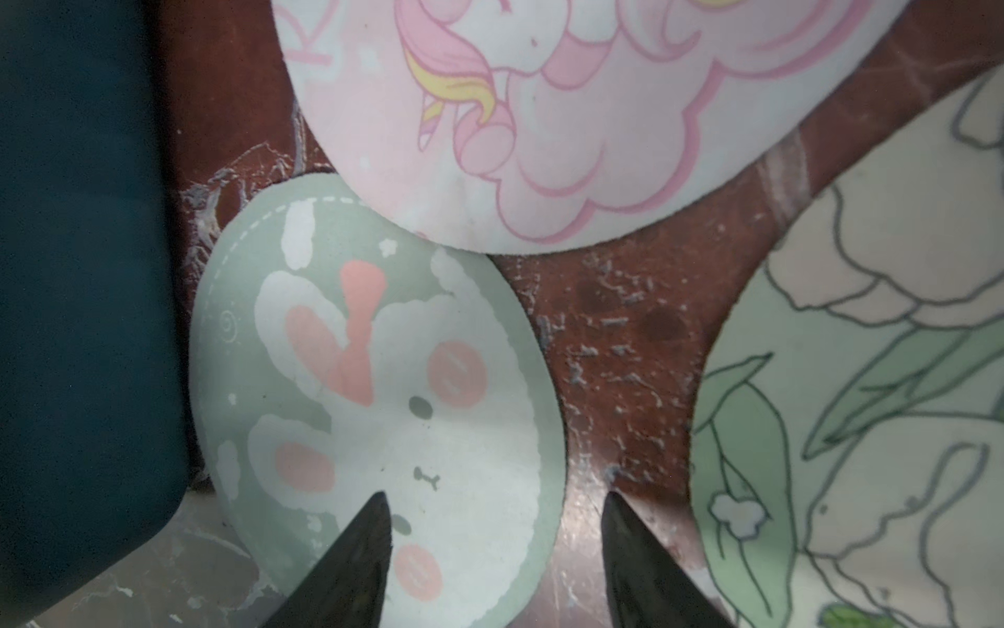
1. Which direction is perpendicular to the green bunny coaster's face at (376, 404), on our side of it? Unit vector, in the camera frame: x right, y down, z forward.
(-0.32, 0.15, -0.94)
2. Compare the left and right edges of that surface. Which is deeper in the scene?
The left edge
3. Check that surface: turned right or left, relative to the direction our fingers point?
Left
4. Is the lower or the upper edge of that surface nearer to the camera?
The upper edge
